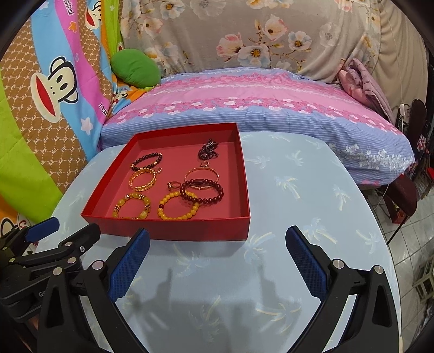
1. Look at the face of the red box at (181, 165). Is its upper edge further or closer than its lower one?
further
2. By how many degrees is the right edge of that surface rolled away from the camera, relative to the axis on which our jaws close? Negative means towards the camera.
-5
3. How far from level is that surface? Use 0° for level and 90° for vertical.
1°
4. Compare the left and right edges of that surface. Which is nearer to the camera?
right
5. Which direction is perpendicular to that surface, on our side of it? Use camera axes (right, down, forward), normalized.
(-0.08, -0.75, -0.66)
